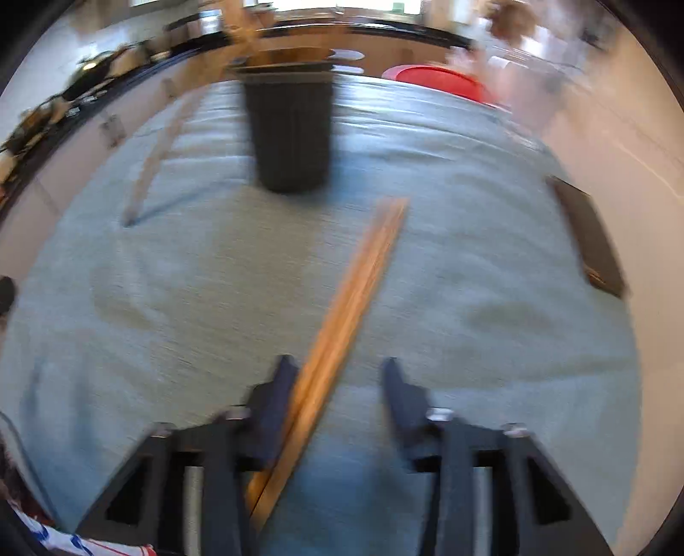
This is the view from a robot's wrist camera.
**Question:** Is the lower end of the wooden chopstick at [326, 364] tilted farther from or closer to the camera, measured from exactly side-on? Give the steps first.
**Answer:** Ends: lower [252, 526]; upper [396, 195]
Axis, upper to lower (right, down, forward): [-0.36, 0.78, -0.52]
Result: Closer.

